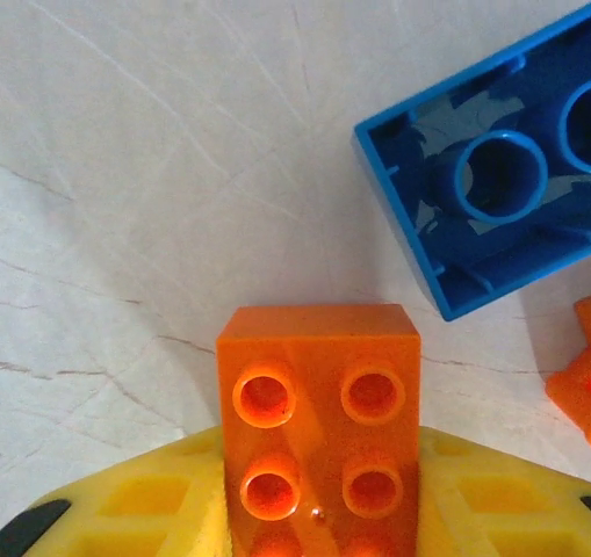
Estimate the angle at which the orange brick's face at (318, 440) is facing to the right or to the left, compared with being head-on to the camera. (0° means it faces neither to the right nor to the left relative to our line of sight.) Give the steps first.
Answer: Normal (right, down, forward): x=-0.08, y=0.13, z=-0.99
Result: To the left by 2 degrees
